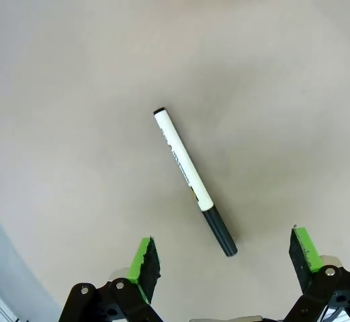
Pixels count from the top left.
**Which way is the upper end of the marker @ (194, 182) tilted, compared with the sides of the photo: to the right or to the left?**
left

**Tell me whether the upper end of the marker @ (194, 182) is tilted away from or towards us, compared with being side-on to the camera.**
towards

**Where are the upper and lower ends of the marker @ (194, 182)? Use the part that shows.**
(158, 109) and (233, 255)

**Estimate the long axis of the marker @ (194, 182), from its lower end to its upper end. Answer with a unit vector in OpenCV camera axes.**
[-0.45, -0.89, -0.09]

